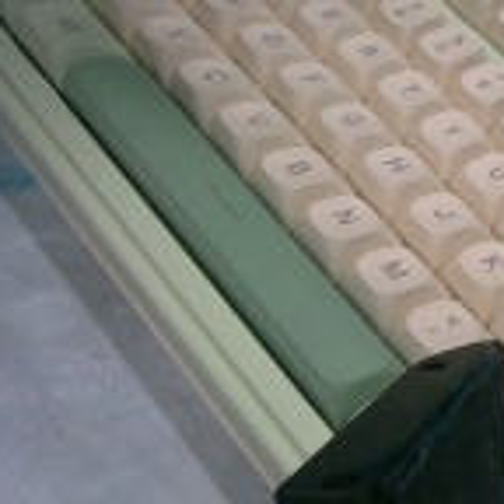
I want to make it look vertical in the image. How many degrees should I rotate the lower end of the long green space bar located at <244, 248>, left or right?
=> turn it 39 degrees left
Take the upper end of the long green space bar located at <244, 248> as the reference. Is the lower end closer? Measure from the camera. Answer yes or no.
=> yes
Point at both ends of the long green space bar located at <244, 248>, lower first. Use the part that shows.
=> <369, 403> and <87, 57>
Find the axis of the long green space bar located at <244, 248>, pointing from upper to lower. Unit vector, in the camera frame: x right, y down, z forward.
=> [0.42, 0.61, -0.67]
